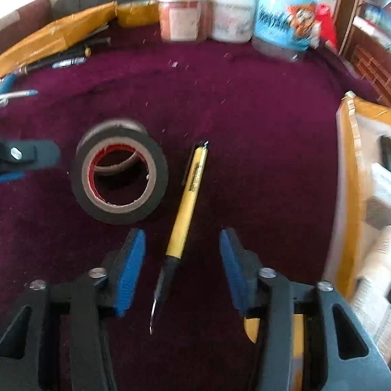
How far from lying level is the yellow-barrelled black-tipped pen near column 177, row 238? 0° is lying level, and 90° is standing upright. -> 3 degrees
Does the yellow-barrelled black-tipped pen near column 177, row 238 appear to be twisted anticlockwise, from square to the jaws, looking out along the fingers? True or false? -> false
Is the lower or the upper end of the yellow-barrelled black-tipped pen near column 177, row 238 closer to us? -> the lower end
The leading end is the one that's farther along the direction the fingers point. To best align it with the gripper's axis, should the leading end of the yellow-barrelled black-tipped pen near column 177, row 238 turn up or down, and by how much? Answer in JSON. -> {"turn": "down", "degrees": 49}
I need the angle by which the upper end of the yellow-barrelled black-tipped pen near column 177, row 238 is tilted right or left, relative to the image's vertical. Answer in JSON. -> {"direction": "right", "degrees": 16}
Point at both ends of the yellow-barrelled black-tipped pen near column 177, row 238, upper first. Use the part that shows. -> column 204, row 141 and column 148, row 333
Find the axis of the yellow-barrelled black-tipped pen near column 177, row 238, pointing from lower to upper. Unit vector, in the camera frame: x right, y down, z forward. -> [0.24, -0.89, 0.39]
